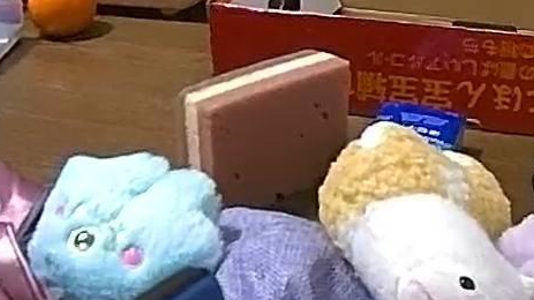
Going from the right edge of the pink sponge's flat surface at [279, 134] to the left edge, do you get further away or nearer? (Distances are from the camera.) Nearer
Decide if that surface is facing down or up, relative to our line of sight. Down
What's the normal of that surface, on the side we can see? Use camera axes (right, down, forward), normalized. (0.63, 0.34, -0.70)
